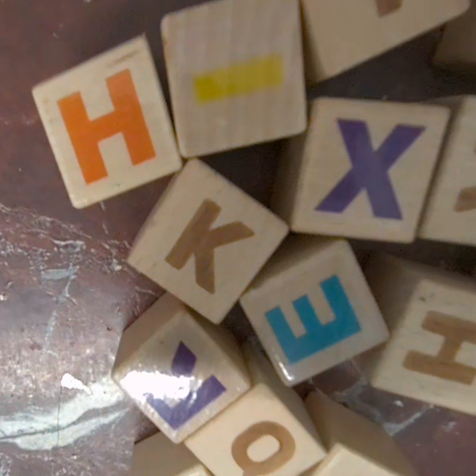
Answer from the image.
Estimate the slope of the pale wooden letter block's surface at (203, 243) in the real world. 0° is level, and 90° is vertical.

2 deg.

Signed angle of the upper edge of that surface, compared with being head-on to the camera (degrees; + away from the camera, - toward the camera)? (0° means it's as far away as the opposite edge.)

-14

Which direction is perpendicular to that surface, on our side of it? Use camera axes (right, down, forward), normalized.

x=0.11, y=0.24, z=-0.96

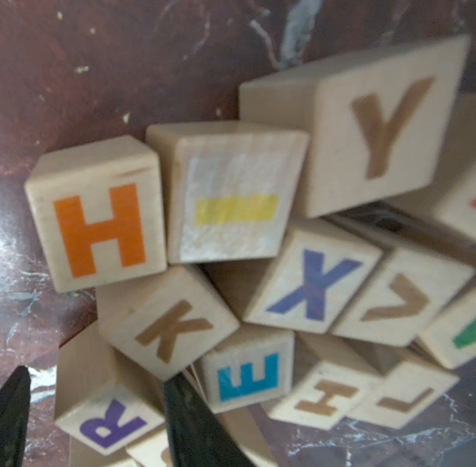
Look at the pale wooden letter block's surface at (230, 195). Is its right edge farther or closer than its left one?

Farther.

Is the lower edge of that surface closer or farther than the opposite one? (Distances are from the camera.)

Farther.

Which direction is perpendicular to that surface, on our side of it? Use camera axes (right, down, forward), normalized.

x=0.49, y=0.42, z=-0.76

